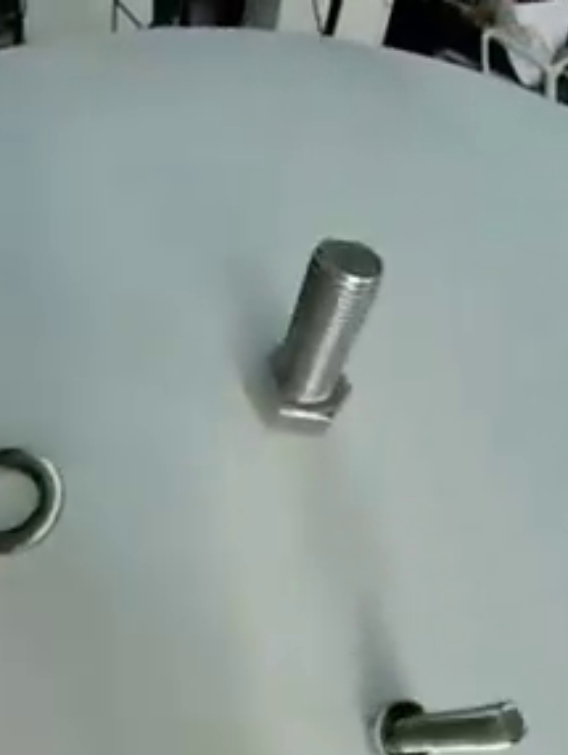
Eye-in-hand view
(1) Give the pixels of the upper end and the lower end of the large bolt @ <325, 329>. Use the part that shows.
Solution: <353, 240> and <295, 419>
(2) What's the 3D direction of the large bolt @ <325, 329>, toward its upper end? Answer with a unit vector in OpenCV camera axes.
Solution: x=0.18, y=-0.65, z=-0.74
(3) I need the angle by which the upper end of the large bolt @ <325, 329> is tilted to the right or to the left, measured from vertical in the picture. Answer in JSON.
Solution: {"direction": "right", "degrees": 18}
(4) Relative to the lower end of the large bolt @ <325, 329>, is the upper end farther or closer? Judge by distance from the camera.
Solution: closer
